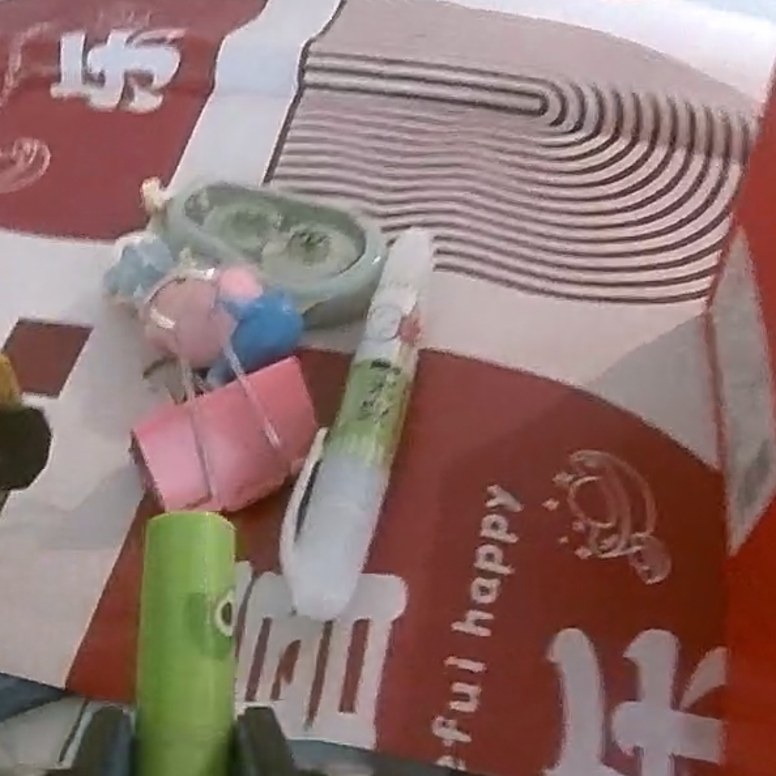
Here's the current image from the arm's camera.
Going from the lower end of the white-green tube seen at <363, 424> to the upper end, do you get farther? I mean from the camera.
yes
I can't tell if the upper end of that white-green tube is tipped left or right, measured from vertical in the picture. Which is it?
right
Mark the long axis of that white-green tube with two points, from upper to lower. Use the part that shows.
<421, 230> and <300, 617>
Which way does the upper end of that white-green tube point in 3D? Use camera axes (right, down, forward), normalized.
(0.22, -0.74, 0.64)
